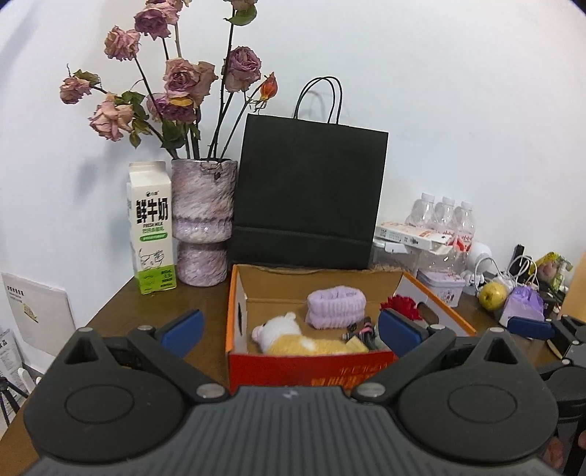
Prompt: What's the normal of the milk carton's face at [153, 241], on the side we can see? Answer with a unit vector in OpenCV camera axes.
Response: [0.65, 0.27, -0.71]

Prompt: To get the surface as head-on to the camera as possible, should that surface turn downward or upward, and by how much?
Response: turn it up by 16 degrees

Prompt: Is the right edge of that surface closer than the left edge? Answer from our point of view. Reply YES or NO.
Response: NO

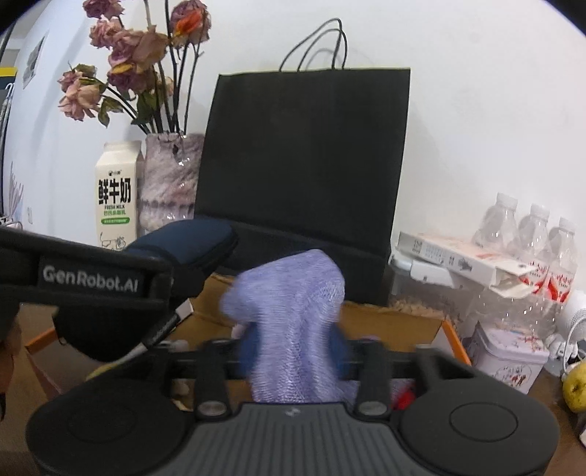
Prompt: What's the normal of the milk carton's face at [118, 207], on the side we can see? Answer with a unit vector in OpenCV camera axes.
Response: [0.31, 0.23, -0.92]

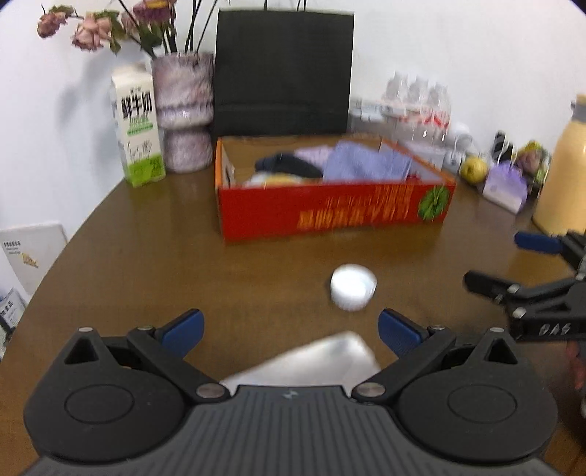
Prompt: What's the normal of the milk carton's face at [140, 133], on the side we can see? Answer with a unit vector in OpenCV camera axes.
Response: [0.71, 0.41, -0.58]

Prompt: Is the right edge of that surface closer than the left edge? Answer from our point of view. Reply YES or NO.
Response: NO

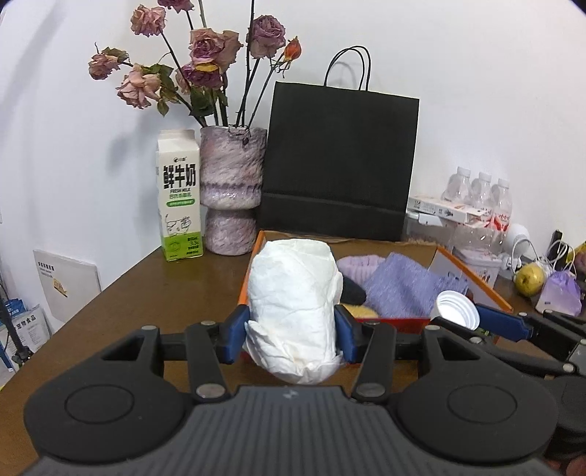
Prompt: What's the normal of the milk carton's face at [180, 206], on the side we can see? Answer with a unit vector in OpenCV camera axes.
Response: [0.54, 0.31, -0.78]

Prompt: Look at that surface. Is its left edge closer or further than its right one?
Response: closer

